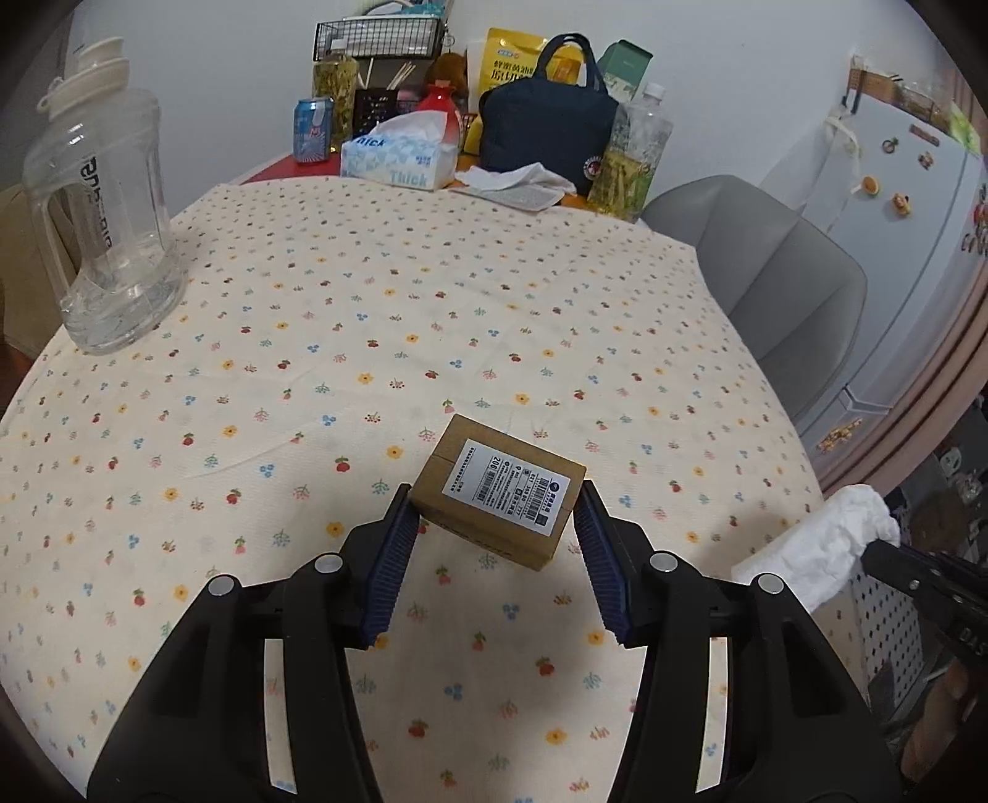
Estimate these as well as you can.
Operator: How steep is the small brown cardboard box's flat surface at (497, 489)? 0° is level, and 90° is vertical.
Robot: 11°
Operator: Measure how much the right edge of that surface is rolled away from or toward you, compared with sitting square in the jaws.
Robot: Away by 5°
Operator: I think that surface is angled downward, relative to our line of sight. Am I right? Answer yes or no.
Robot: No
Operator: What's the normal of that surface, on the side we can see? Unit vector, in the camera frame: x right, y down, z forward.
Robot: [0.09, -0.54, -0.84]
